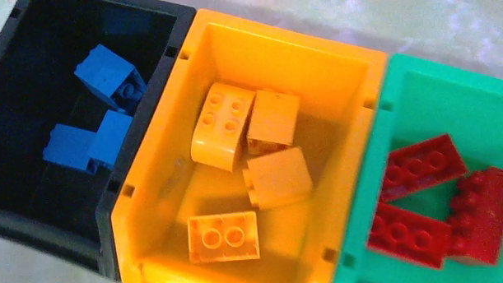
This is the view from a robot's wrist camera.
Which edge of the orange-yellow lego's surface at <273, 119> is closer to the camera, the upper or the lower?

The lower edge

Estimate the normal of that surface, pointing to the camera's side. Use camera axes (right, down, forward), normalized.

x=0.01, y=-0.38, z=-0.92

